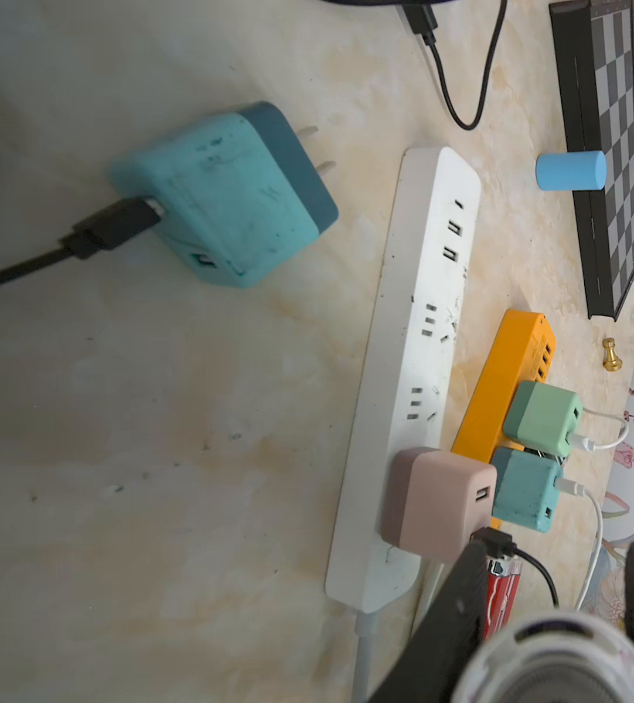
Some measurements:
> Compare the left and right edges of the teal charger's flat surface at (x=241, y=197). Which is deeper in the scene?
The right edge
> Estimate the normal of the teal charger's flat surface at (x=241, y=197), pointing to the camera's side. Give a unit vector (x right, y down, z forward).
[0.57, 0.14, -0.81]
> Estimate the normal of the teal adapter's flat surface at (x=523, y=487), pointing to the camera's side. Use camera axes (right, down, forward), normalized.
[-0.64, -0.48, -0.59]
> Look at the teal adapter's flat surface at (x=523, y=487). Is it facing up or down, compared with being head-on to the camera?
Up
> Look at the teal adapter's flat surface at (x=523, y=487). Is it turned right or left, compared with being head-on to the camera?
Left
